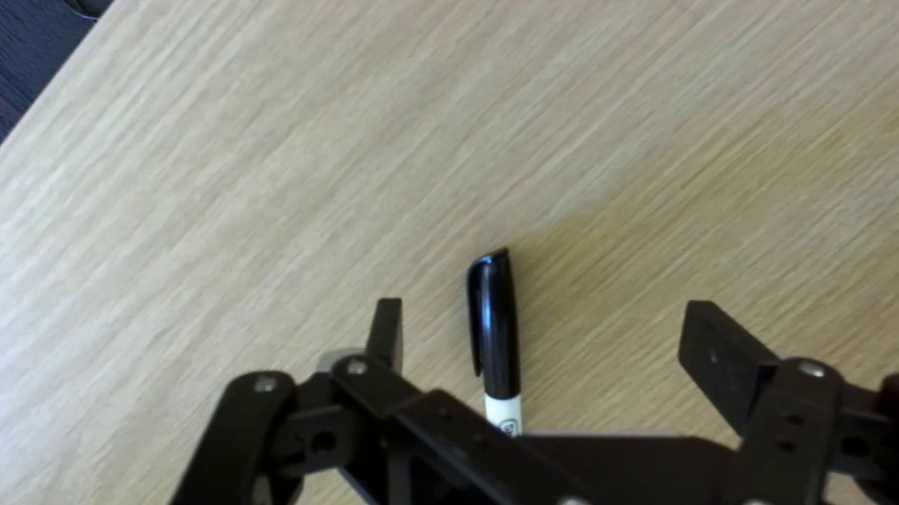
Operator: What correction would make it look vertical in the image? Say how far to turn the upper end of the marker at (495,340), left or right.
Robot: turn it right by 7 deg
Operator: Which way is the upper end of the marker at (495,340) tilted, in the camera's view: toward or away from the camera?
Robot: toward
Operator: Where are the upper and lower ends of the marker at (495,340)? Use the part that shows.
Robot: (485,249) and (507,436)
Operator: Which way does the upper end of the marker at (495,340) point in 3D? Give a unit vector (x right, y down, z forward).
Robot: [-0.13, -0.97, -0.20]
